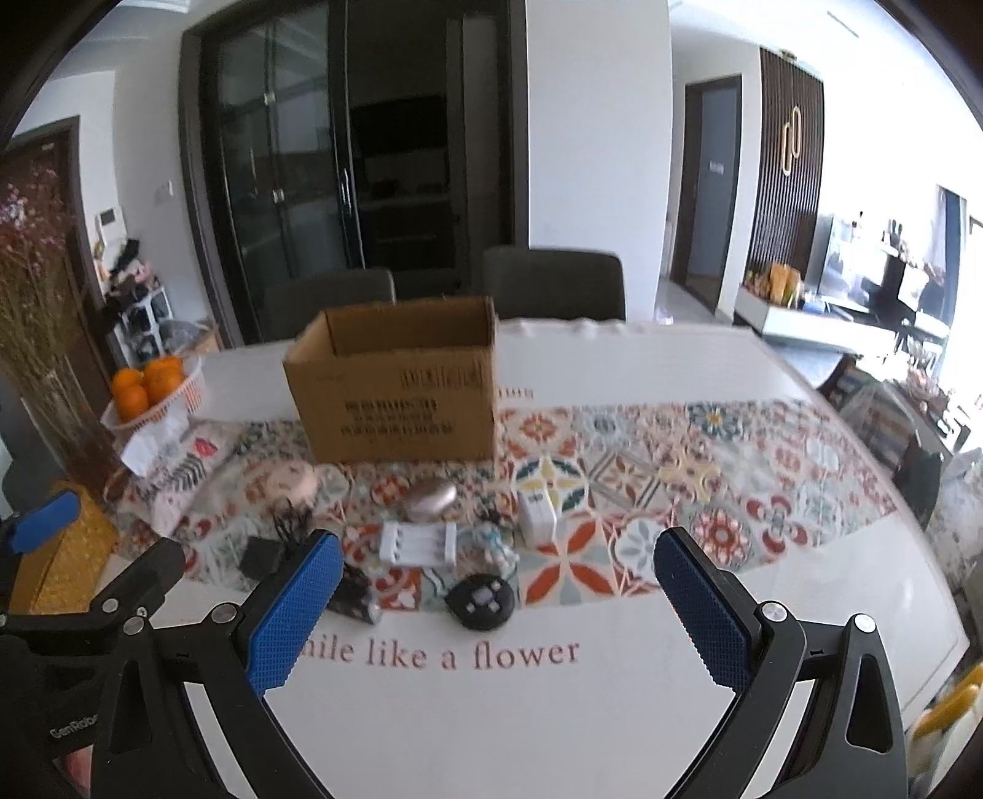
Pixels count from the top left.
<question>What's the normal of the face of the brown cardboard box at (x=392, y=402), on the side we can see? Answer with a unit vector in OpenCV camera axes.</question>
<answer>[0.00, 0.60, -0.80]</answer>
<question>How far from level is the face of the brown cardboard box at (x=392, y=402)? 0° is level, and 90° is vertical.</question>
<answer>90°</answer>
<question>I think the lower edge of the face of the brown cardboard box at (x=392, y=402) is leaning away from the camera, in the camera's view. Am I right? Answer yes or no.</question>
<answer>Yes</answer>
